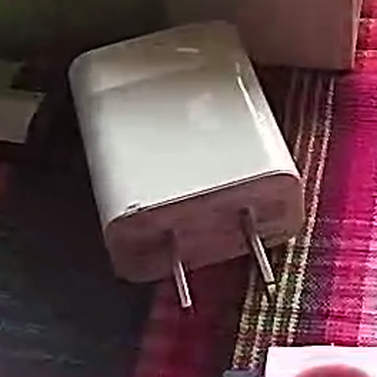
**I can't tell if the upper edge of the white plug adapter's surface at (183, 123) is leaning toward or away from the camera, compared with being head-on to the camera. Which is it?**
away

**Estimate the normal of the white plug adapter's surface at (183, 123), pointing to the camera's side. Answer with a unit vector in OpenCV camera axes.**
[-0.11, -0.62, -0.78]

